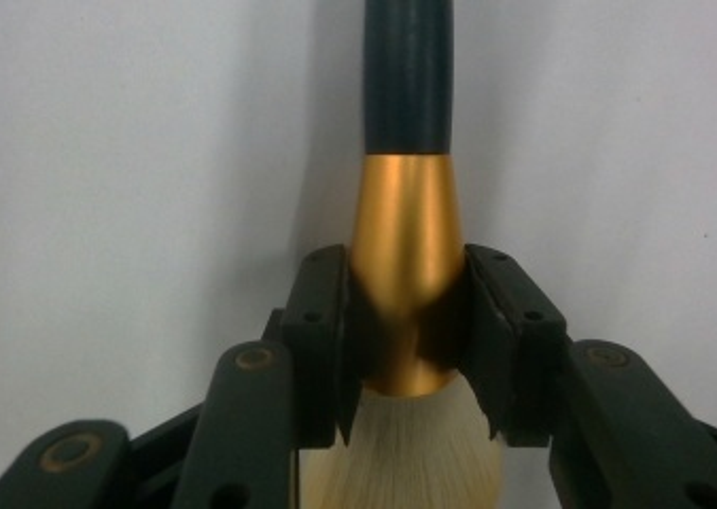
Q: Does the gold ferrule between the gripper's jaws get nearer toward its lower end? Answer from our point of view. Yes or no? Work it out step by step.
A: Ends: lower 420,394; upper 405,153
Axis, upper to lower (right, down, forward): x=0.07, y=0.99, z=0.11
Result: no
